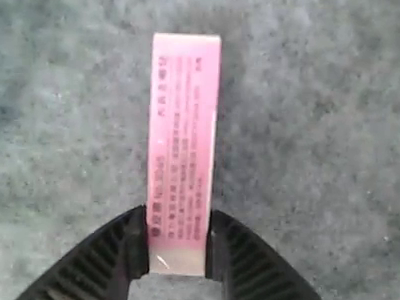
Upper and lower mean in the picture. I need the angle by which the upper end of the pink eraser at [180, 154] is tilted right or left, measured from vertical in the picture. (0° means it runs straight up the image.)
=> Right by 2 deg
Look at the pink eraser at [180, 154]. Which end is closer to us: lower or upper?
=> The upper end
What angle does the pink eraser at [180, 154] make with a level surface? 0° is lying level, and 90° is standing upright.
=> 6 deg
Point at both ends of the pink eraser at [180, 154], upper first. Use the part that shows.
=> [185, 33] and [175, 275]
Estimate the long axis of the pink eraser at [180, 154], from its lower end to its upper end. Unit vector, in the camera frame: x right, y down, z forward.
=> x=0.05, y=-0.96, z=-0.26
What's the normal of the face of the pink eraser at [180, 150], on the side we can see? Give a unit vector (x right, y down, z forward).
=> x=-0.08, y=0.26, z=-0.96
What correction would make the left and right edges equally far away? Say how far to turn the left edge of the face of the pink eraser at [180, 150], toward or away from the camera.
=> Turn it toward the camera by 7 deg
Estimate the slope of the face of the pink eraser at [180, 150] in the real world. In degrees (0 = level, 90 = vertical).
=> 6 deg
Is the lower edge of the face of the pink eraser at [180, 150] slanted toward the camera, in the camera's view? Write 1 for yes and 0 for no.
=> 0
